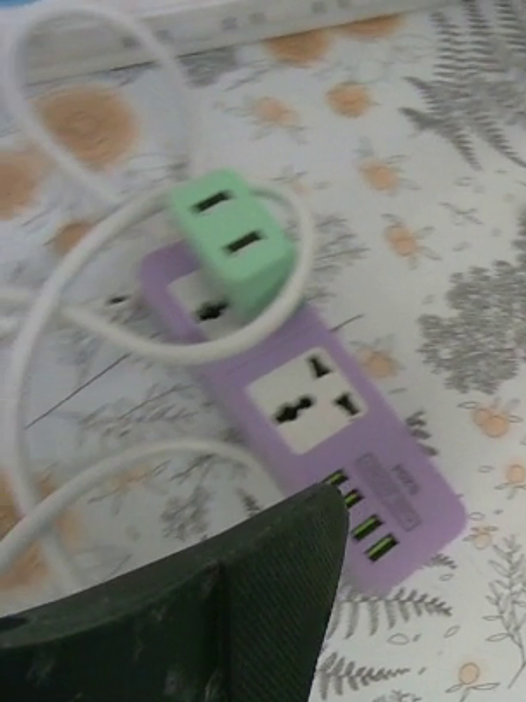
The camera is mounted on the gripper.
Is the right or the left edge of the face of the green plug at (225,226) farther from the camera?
Left.
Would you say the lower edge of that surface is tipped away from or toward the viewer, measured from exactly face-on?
Toward.
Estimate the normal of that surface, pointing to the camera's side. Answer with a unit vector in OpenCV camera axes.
x=-0.15, y=-0.36, z=-0.92
